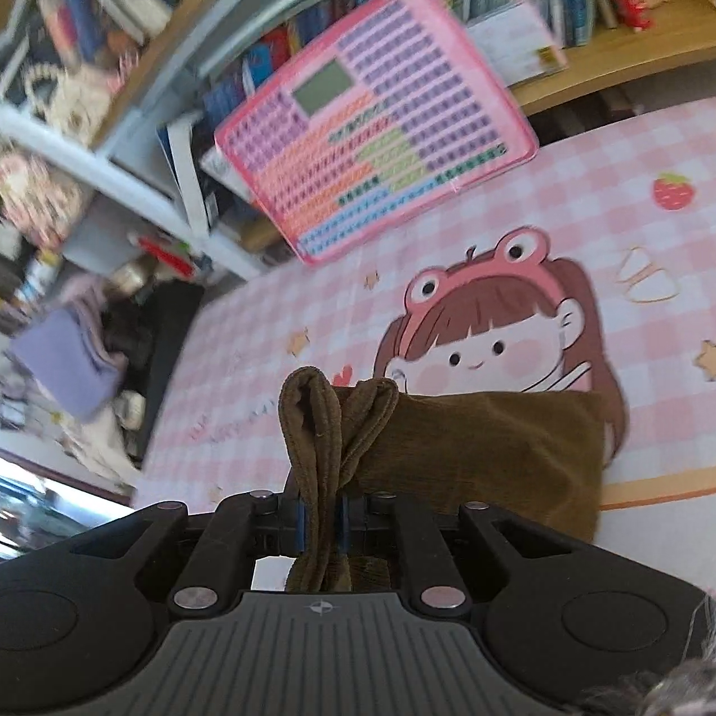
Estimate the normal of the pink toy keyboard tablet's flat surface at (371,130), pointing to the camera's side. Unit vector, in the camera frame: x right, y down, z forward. [-0.36, 0.57, -0.73]
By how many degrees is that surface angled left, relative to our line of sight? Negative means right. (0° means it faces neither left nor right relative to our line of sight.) 19
